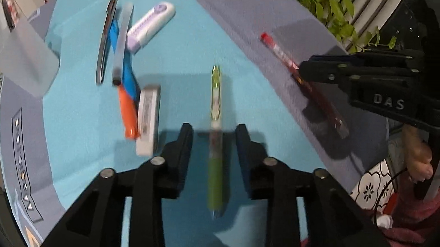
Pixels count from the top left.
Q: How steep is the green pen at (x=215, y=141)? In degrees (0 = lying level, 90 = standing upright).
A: 1 degree
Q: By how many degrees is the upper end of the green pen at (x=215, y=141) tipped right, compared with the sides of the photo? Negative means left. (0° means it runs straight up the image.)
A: 0
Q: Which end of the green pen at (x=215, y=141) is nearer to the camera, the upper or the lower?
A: the lower end
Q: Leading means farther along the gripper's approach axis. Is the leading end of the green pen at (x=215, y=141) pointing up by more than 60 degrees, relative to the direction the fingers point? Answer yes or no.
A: no
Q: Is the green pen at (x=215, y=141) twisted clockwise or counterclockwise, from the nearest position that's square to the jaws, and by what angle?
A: 0 degrees
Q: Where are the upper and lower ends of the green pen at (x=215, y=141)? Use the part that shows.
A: (x=215, y=64) and (x=215, y=217)
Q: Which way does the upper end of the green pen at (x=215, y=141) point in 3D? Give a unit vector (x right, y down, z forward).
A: [-0.01, -0.98, 0.22]
